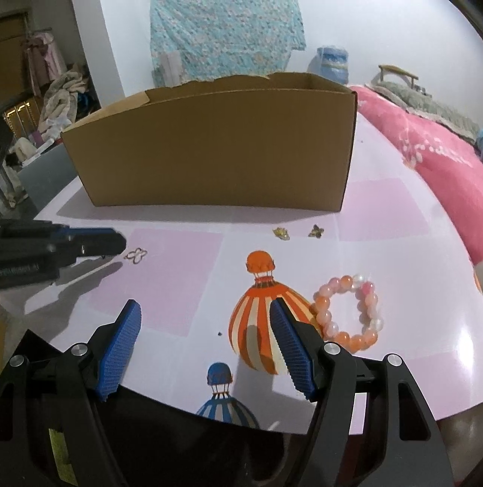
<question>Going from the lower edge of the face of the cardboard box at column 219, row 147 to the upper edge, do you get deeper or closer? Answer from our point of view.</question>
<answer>closer</answer>
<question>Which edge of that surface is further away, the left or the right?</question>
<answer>left</answer>
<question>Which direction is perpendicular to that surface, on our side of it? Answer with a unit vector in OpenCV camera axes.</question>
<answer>x=-0.16, y=0.75, z=-0.65</answer>
